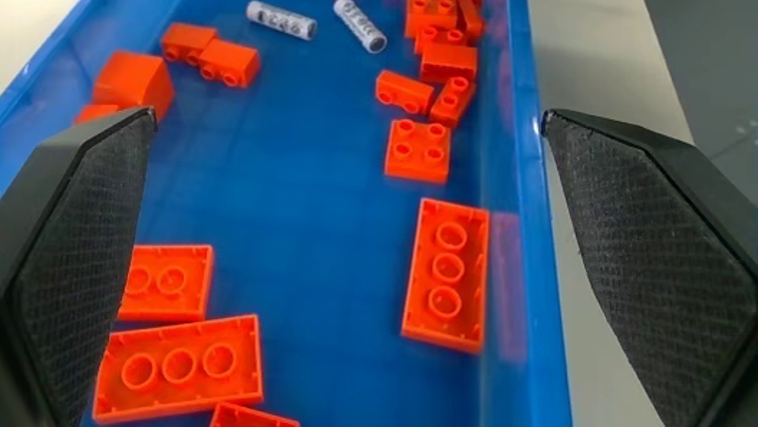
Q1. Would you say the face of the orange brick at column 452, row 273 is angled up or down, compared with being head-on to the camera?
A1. up

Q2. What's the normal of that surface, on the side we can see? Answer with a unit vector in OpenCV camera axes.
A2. x=0.07, y=-0.50, z=-0.86

